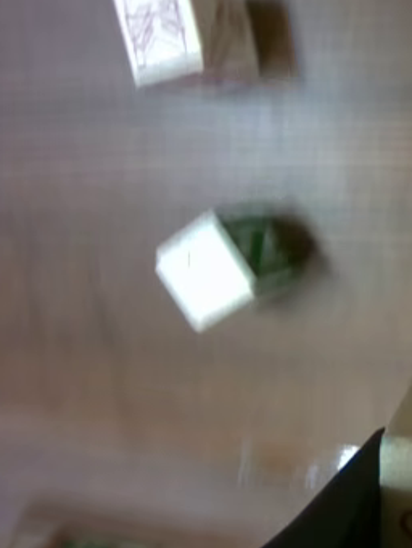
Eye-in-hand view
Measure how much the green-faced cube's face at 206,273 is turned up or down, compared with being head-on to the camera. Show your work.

Normal (right, down, forward): x=-0.60, y=0.24, z=-0.76
Result: 18° down

